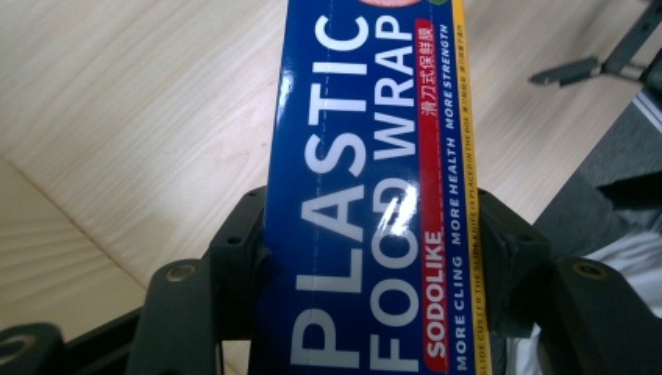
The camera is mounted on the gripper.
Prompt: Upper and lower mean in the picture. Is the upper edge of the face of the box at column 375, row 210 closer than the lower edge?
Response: nope

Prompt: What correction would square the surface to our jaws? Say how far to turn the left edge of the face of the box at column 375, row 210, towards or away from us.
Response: 0°

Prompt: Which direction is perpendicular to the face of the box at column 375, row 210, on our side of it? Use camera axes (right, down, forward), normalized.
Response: (0.00, -0.28, -0.96)

